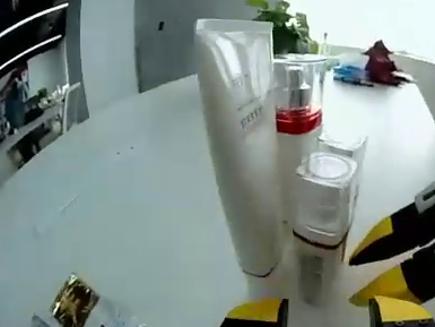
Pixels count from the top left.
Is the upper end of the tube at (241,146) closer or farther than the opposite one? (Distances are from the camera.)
closer
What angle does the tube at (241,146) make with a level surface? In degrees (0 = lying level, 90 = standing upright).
87 degrees
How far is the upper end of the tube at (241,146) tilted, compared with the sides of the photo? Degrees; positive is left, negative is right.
8
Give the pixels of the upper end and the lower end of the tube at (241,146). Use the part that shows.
(232,14) and (268,276)
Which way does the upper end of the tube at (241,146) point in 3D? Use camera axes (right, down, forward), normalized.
(-0.20, -0.86, -0.46)
